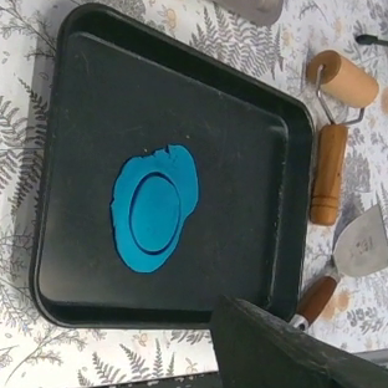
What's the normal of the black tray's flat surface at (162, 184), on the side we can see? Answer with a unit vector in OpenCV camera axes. (0.76, -0.01, -0.65)
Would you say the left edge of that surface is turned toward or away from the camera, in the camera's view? toward
